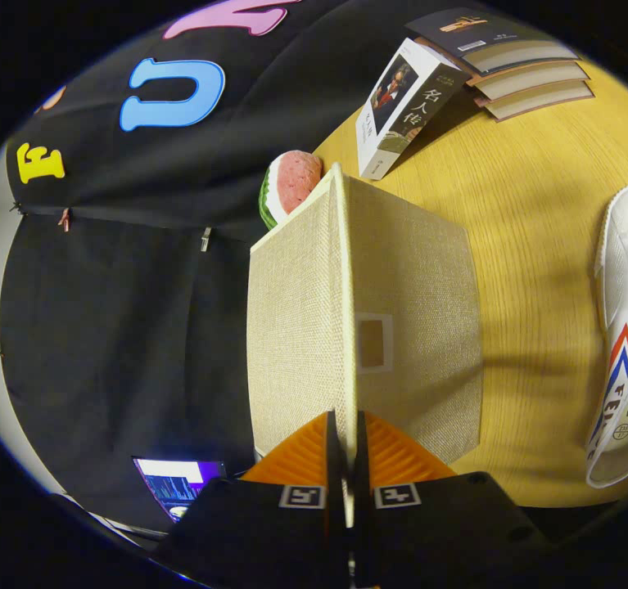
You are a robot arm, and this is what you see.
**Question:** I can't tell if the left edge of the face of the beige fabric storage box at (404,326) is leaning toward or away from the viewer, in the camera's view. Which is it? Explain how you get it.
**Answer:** Normal (right, down, forward): x=0.50, y=-0.17, z=-0.85
Result: toward the viewer

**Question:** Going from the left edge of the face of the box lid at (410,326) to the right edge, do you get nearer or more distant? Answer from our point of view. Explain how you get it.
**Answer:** Normal (right, down, forward): x=0.50, y=-0.17, z=-0.85
Result: more distant

